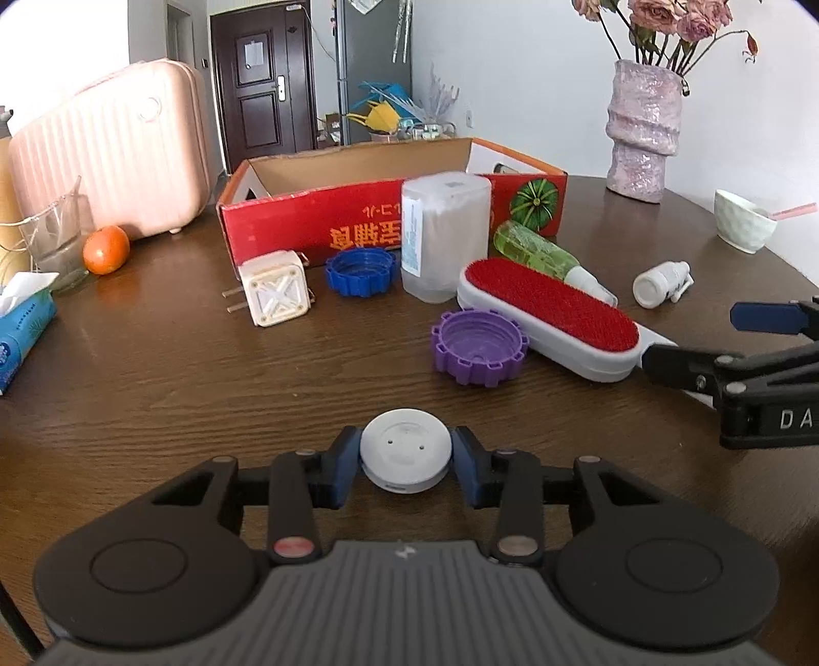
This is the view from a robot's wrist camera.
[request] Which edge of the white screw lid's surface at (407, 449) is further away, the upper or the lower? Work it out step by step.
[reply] Normal (right, down, forward): [0.00, -0.79, -0.61]
Result: the upper edge
